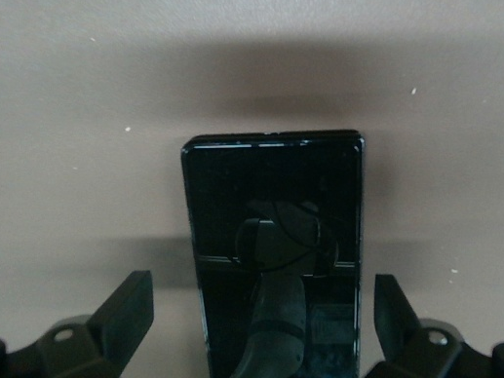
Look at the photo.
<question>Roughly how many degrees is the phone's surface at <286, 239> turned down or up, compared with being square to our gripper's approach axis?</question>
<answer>9° down</answer>
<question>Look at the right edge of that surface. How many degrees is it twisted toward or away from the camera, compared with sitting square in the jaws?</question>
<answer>3° toward the camera</answer>
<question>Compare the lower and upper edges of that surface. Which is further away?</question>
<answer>The lower edge</answer>
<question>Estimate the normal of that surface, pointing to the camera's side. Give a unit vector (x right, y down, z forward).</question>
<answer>(-0.14, 0.37, -0.92)</answer>
